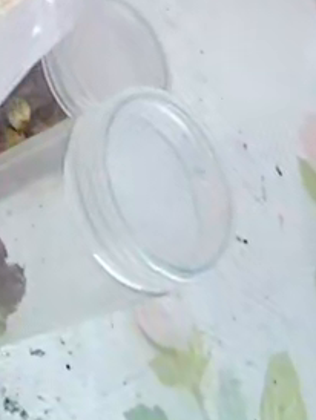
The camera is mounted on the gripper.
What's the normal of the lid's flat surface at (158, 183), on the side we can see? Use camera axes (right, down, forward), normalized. (0.61, -0.25, -0.75)
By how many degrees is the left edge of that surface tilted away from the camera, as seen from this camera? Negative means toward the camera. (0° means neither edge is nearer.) -39
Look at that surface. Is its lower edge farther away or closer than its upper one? closer
